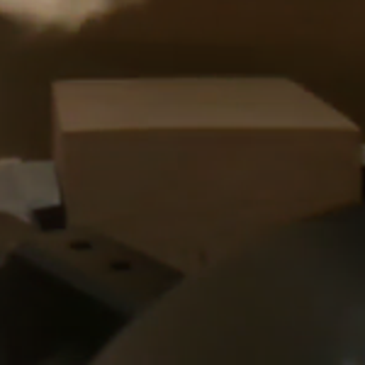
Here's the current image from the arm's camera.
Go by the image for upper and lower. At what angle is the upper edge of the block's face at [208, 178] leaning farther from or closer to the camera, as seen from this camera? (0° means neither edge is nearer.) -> 1 degree farther.
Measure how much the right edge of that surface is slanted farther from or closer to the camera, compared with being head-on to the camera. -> 5 degrees farther.
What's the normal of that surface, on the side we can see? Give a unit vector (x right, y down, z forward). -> (0.07, -0.01, -1.00)
